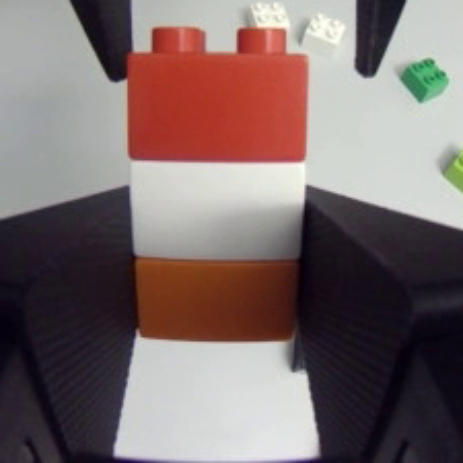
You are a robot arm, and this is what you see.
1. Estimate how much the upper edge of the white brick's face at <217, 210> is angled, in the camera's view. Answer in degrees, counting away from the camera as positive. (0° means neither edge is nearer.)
-19
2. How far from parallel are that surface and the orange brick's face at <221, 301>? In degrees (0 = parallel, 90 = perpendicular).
3 degrees
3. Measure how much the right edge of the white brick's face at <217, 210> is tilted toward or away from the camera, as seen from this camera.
0 degrees
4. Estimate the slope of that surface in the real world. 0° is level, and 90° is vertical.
45 degrees
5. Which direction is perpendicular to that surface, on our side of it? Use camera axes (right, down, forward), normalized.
(0.03, 0.37, -0.93)
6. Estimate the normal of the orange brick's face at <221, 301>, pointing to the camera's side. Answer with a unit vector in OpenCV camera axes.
(0.02, 0.41, -0.91)
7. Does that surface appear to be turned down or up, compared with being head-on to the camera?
Down
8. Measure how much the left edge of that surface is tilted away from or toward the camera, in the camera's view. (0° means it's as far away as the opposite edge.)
0 degrees
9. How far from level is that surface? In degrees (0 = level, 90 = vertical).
48 degrees
